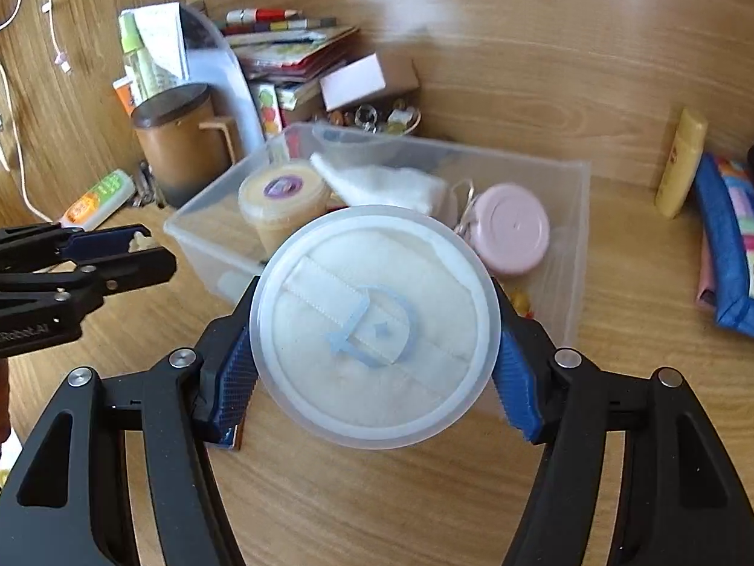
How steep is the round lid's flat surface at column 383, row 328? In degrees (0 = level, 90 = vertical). 41 degrees
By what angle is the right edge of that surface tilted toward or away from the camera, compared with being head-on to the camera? 0 degrees
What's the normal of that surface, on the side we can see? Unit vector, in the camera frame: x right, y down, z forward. (-0.02, 0.01, -1.00)
